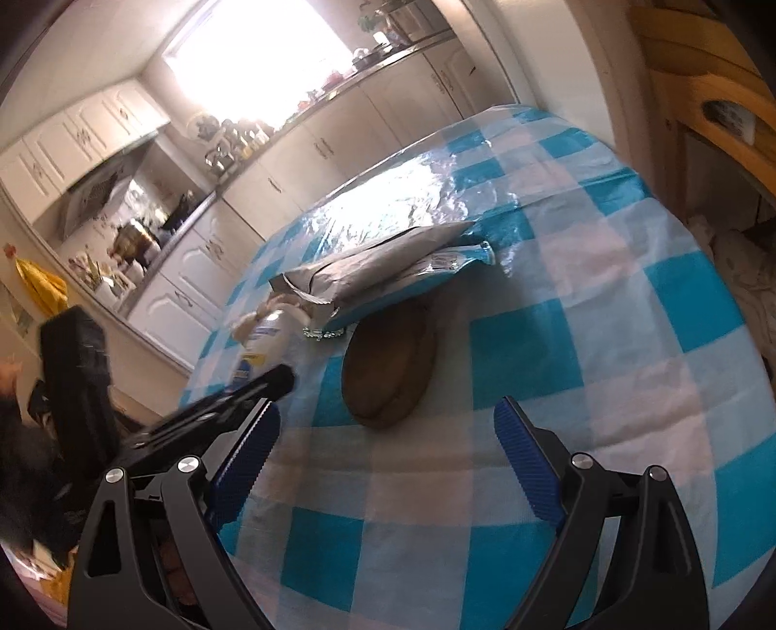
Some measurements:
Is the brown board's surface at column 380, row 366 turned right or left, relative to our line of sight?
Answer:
Left
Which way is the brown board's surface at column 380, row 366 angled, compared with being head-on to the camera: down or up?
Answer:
Up
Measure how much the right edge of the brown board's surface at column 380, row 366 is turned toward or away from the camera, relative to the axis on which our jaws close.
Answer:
34° toward the camera
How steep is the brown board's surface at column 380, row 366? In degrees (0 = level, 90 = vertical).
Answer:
3°
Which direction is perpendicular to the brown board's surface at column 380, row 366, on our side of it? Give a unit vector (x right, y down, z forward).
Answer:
[-0.56, -0.56, -0.61]
